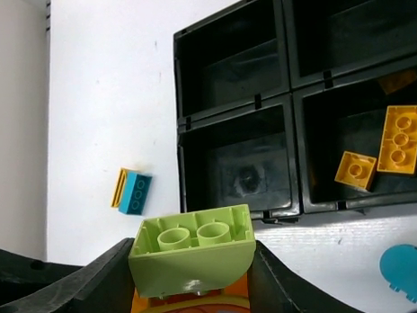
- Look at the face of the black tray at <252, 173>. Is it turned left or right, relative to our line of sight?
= Left.
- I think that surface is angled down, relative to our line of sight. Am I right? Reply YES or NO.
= NO
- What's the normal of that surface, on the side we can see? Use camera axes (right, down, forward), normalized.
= [-0.55, -0.17, -0.82]
